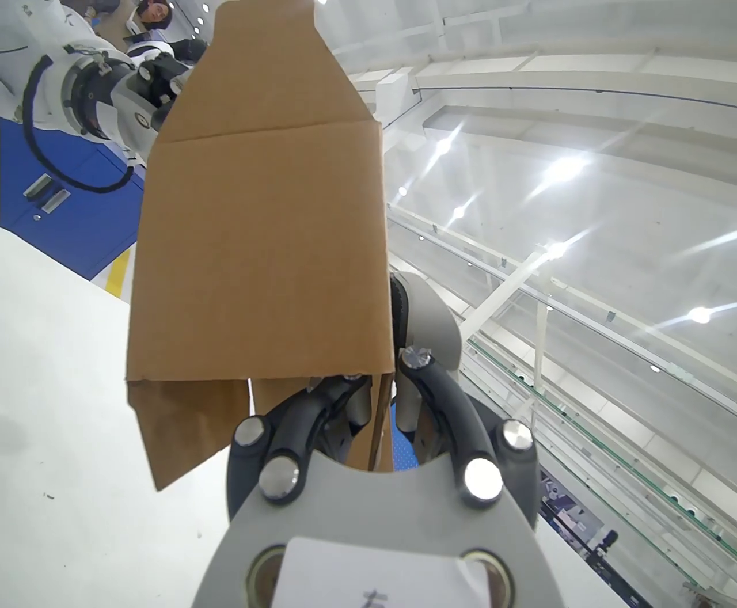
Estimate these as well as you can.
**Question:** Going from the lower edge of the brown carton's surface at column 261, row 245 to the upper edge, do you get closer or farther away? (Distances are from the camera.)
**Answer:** Farther away.

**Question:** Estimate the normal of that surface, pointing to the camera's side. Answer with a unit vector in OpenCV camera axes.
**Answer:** [-0.05, -0.08, -1.00]

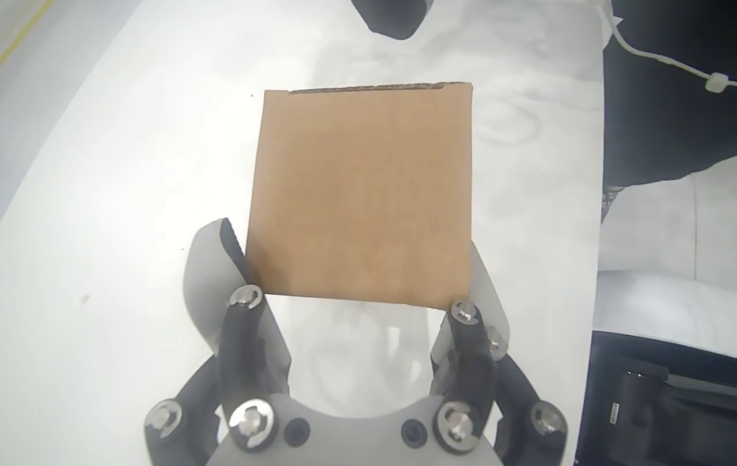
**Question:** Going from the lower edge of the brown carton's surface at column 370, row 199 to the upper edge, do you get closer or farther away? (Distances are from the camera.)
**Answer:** Farther away.

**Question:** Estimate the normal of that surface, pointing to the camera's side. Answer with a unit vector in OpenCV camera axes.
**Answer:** [-0.09, -0.13, -0.99]

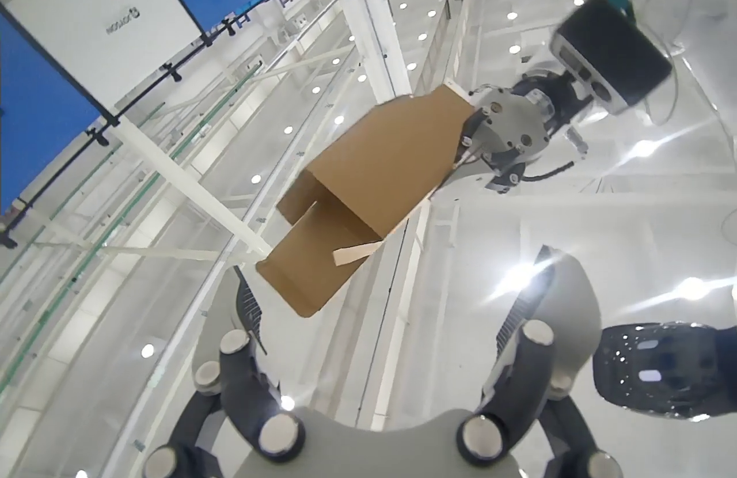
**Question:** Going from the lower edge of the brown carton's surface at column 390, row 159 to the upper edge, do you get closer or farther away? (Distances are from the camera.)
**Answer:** Farther away.

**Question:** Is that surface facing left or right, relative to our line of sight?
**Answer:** Right.

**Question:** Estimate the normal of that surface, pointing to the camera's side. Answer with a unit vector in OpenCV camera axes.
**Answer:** [0.10, -0.29, -0.95]

